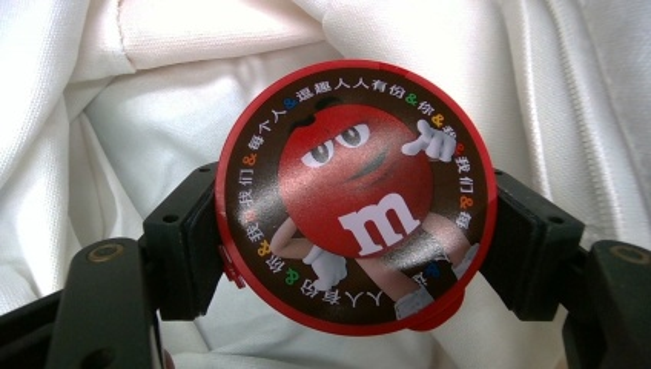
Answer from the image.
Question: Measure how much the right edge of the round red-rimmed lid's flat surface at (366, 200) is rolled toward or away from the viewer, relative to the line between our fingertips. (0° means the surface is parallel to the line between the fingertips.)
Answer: Toward the viewer by 1 degree

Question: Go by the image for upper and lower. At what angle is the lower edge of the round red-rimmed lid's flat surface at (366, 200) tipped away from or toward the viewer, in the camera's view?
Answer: Toward the viewer by 6 degrees

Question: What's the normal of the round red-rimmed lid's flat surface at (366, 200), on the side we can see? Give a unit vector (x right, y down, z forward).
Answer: (-0.01, -0.16, -0.99)

